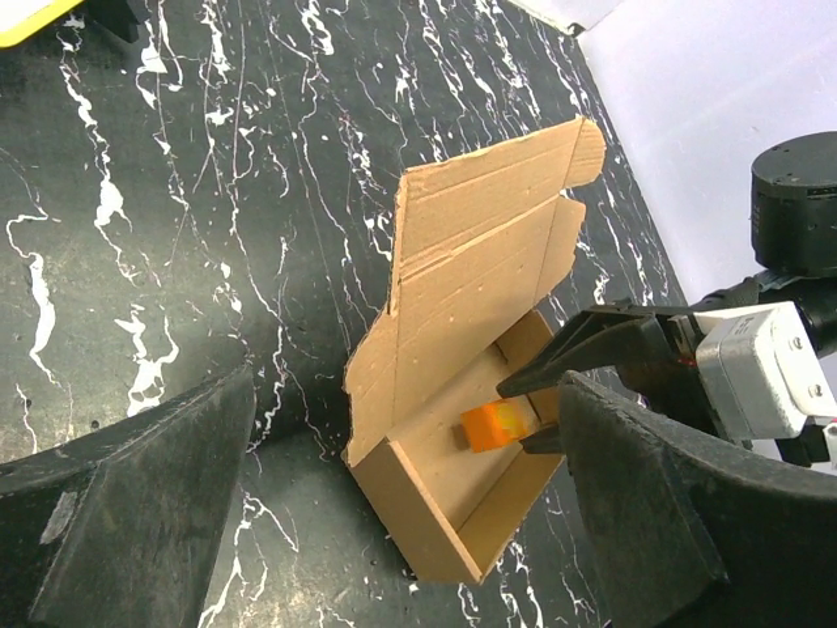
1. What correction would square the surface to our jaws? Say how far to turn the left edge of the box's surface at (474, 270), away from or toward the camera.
Turn it away from the camera by 53°
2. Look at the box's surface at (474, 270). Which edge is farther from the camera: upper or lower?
Lower
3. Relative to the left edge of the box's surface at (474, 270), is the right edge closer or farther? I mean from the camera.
Farther
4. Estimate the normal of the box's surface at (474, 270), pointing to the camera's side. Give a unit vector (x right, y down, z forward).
(0.80, 0.38, -0.47)
